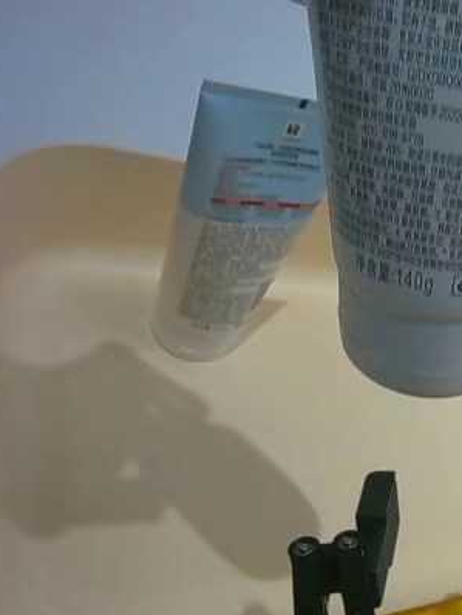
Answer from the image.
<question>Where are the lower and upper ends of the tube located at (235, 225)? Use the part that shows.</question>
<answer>(189, 359) and (283, 86)</answer>
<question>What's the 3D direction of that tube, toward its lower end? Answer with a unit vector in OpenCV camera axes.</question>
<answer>x=-0.24, y=0.65, z=0.72</answer>
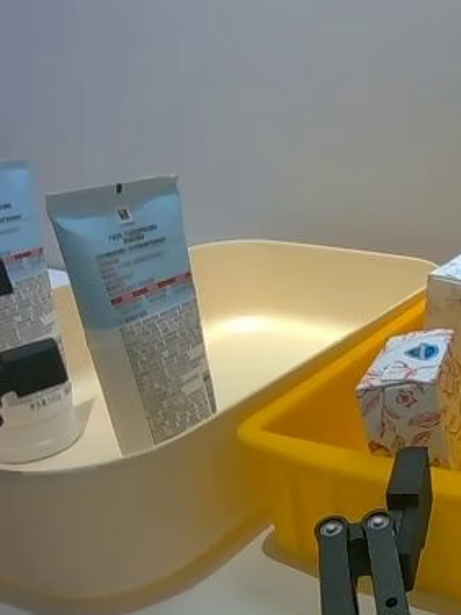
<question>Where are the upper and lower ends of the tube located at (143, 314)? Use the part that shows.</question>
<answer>(112, 180) and (172, 441)</answer>
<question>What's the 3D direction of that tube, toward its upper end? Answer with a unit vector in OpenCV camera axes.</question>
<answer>x=-0.17, y=-0.98, z=-0.12</answer>
